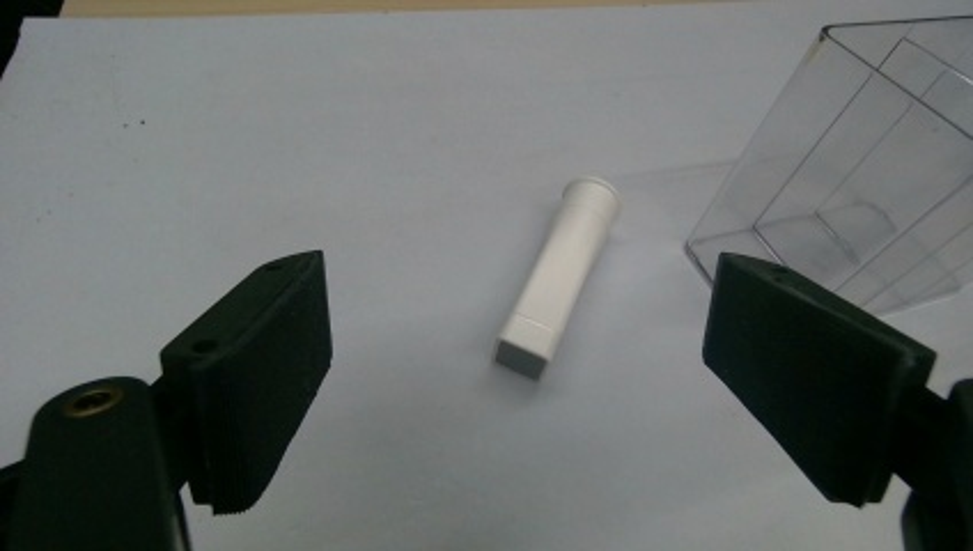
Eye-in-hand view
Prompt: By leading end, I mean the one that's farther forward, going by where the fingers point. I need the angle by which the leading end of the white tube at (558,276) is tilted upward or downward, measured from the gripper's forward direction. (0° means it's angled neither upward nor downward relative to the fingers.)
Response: 36 deg up

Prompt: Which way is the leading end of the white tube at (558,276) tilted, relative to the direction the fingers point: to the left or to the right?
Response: right

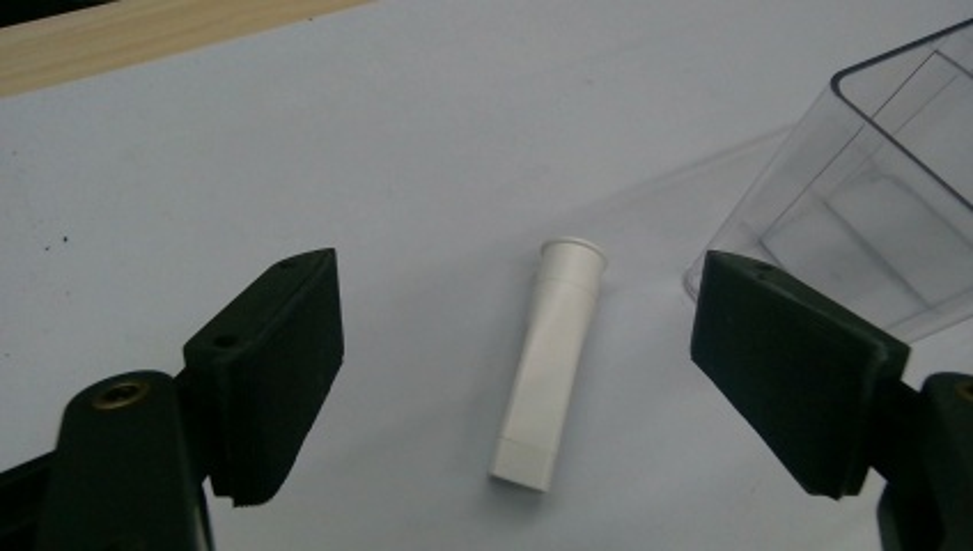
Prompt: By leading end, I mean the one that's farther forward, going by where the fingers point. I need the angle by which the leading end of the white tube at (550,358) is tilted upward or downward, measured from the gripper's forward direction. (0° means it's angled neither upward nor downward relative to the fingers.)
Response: 48 deg up

